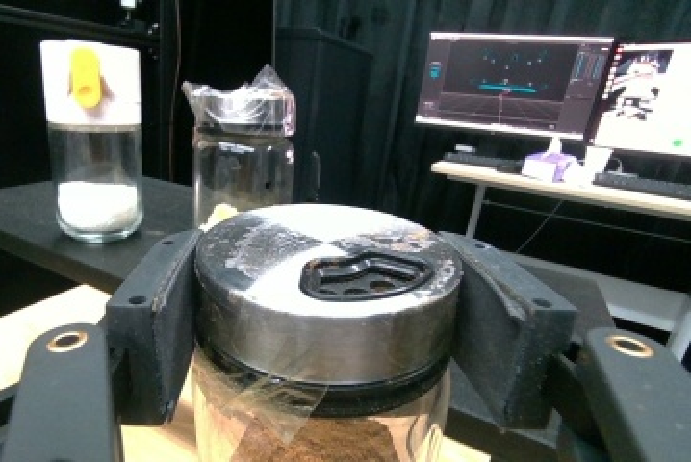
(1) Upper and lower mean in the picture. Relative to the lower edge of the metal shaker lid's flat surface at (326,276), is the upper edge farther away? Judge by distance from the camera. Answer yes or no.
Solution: Yes.
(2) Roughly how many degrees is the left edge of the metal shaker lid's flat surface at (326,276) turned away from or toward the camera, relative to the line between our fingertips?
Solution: 1° toward.
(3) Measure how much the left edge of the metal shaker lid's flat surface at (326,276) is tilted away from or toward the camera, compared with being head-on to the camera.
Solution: 8° toward.
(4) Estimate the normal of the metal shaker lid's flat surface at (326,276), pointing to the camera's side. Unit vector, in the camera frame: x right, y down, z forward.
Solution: x=0.08, y=-0.91, z=-0.41
